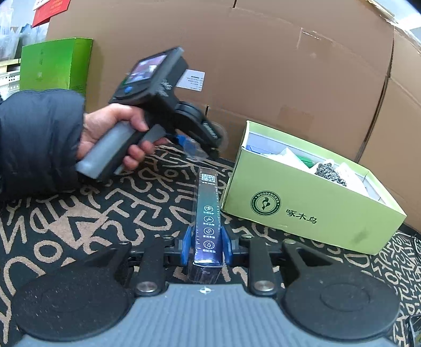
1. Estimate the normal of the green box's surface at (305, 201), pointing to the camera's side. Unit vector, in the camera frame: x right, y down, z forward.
x=-0.22, y=0.44, z=-0.87
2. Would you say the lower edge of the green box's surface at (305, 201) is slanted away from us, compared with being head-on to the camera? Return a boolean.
true
